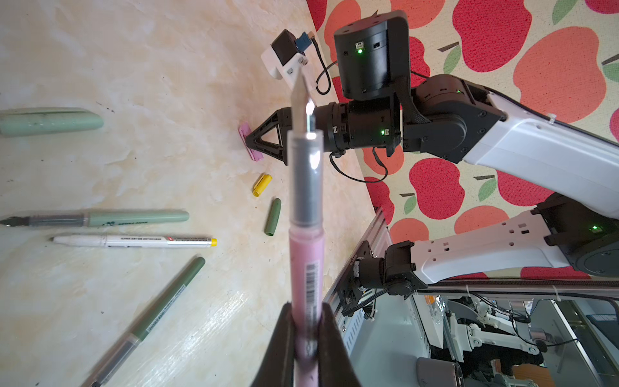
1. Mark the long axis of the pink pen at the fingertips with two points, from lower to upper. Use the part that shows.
(309, 386) and (301, 72)
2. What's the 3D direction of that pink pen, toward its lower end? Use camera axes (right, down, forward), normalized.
(0.02, 0.94, 0.35)
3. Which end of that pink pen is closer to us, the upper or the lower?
the upper end
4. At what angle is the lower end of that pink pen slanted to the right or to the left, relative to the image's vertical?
1° to the right
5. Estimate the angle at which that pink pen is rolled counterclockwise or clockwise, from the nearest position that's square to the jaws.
1° counterclockwise
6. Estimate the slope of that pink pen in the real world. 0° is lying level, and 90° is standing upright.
23°
